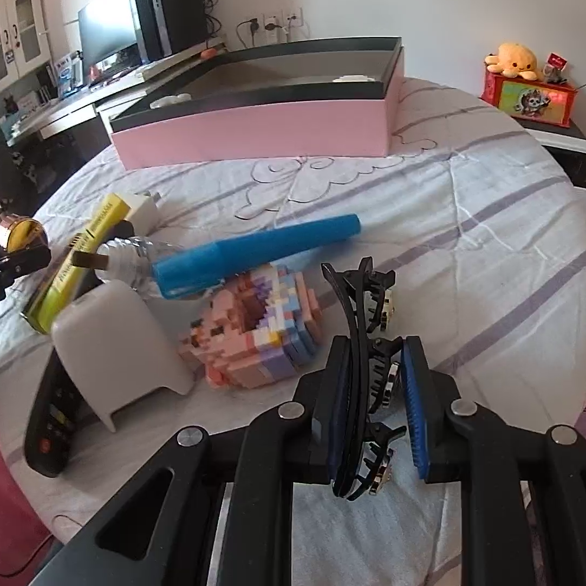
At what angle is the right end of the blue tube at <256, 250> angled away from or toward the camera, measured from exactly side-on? away by 22 degrees
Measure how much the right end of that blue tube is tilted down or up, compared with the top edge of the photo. up by 17 degrees
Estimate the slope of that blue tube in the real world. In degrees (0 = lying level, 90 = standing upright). 16 degrees
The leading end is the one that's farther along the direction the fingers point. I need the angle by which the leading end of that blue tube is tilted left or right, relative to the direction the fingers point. right by 48 degrees
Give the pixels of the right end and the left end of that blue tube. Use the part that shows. <359, 220> and <155, 283>
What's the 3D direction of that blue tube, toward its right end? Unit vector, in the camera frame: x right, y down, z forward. (0.85, -0.34, 0.40)
